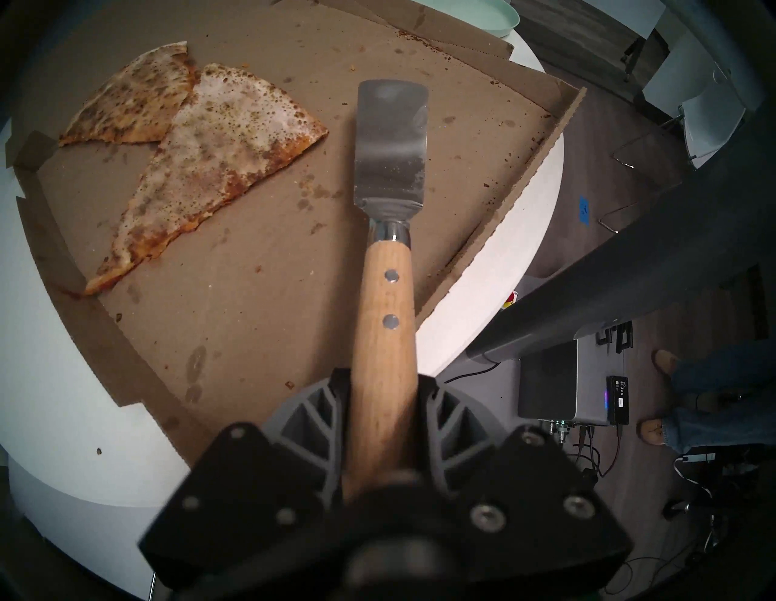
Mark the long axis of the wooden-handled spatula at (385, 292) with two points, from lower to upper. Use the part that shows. (378, 502) and (393, 80)
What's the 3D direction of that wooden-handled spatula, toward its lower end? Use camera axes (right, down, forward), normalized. x=-0.03, y=0.86, z=-0.52
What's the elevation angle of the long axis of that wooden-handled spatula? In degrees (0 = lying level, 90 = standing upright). 12°.
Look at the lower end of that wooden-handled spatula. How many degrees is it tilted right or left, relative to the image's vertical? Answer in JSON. {"direction": "left", "degrees": 2}
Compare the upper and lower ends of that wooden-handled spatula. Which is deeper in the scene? Upper.
